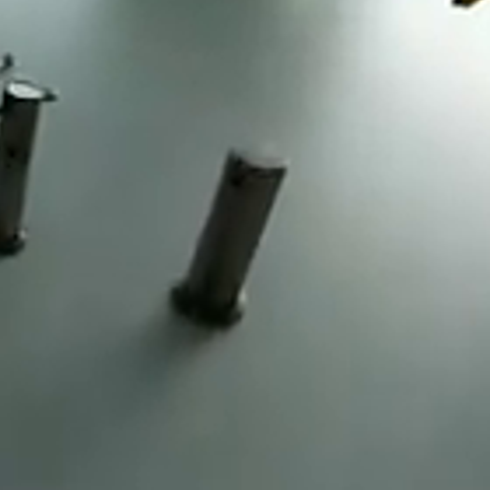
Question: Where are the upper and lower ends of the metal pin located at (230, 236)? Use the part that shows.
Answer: (261, 153) and (199, 320)

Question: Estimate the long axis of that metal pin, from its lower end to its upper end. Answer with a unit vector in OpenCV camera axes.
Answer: [0.29, -0.76, -0.58]

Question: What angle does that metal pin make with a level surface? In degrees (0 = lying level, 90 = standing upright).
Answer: 88°

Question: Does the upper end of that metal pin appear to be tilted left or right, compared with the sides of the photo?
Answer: Right

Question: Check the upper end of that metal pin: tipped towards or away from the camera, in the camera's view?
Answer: Towards

